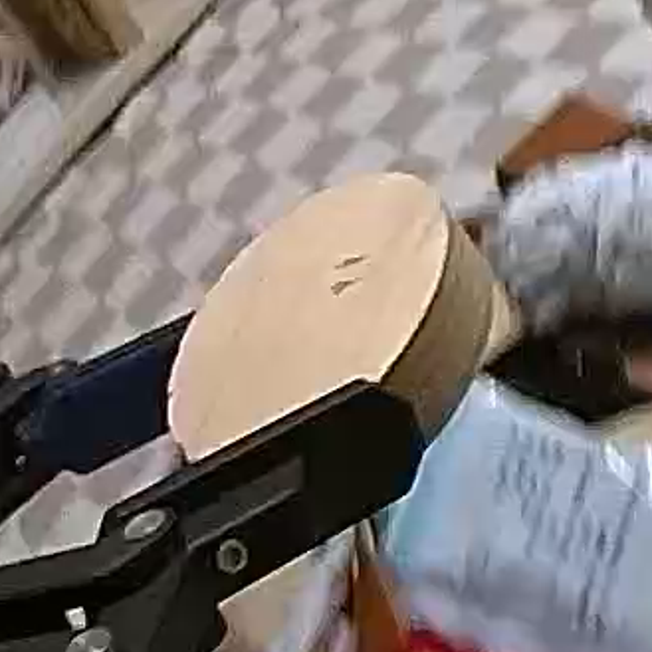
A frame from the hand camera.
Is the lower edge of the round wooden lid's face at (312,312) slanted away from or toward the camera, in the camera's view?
Toward the camera.
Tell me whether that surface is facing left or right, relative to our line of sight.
Left.
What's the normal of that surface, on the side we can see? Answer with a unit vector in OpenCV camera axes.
(-0.60, -0.60, -0.52)
